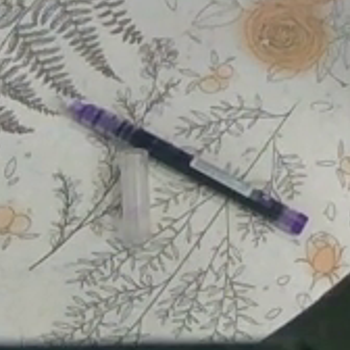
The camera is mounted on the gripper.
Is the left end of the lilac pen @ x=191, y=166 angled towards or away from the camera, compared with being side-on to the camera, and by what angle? Away by 7 degrees.
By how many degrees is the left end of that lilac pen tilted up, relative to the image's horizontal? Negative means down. 28
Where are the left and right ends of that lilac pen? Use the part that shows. x=70, y=103 and x=305, y=226
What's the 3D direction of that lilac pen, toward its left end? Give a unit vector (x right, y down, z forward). x=-0.86, y=-0.49, z=0.13
